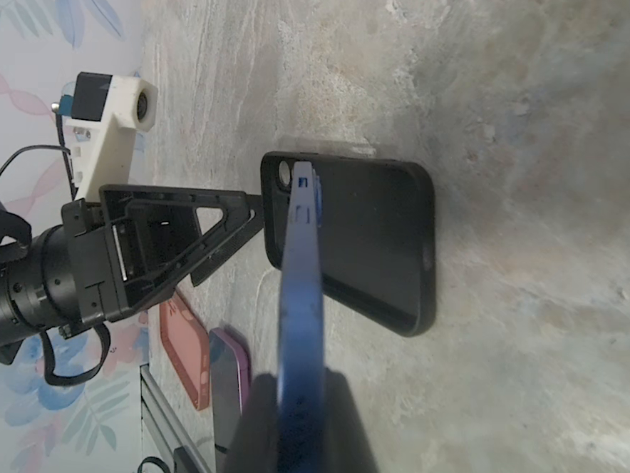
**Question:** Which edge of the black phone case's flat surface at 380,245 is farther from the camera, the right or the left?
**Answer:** the left edge

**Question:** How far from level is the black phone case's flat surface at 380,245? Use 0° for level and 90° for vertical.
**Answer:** 1 deg

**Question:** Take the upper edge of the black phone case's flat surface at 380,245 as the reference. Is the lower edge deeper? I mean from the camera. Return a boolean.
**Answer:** true

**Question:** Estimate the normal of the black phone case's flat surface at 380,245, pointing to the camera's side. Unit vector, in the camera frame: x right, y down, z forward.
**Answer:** x=-0.85, y=0.14, z=-0.51

